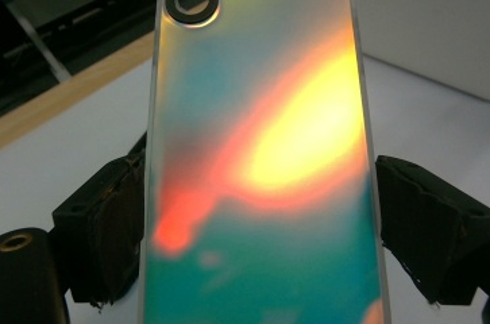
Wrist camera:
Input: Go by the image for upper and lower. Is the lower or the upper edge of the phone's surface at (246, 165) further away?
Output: the upper edge
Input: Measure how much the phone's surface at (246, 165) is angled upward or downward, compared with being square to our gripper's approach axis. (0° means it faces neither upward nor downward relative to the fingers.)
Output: 30° upward
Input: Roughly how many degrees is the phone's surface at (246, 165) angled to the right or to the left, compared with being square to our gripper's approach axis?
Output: 0°
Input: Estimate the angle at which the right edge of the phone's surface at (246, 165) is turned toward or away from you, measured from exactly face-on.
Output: 3° away from me
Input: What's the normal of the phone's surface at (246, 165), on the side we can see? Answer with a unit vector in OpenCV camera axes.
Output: [0.04, -0.21, -0.98]
